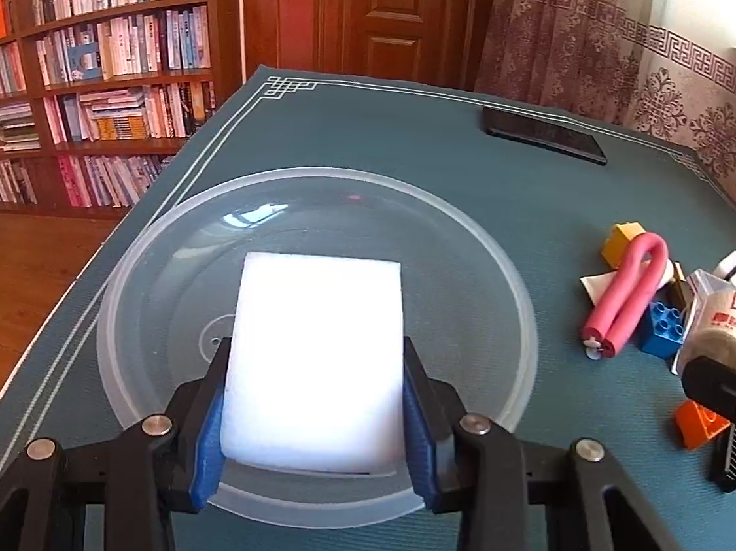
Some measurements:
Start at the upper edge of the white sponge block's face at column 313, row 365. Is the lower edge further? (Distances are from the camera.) No.
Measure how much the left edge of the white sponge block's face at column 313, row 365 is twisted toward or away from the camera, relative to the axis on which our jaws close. 1° toward.
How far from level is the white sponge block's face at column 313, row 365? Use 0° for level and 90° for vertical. 15°.
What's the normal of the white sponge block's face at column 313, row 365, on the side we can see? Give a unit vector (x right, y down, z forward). x=0.15, y=-0.48, z=-0.87
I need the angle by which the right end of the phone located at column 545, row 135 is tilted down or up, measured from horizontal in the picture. 16° down.
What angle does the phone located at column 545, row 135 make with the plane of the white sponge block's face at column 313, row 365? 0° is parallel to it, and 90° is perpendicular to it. 6°.
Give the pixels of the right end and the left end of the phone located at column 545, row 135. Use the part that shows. column 608, row 154 and column 480, row 119
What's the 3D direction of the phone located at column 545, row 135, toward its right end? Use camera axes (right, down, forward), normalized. x=0.97, y=0.22, z=-0.07
